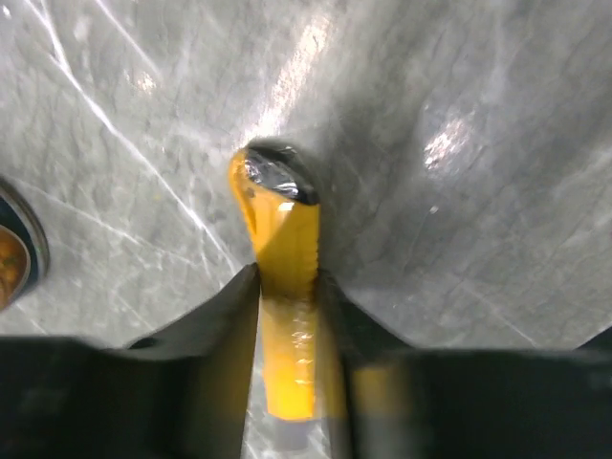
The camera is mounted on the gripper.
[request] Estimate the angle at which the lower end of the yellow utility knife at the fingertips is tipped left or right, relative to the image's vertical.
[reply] right by 5°
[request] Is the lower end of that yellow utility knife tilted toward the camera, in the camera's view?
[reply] no
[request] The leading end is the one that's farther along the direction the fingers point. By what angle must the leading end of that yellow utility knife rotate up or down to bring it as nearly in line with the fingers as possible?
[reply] turn it down by 66°
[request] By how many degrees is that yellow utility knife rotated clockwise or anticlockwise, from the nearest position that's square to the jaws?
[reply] anticlockwise by 3°
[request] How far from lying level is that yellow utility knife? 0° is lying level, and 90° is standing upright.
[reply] 1°
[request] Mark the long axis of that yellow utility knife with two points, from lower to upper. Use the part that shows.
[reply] (297, 420) and (272, 139)
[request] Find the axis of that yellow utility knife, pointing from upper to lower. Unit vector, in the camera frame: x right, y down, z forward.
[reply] [0.05, 0.90, 0.44]
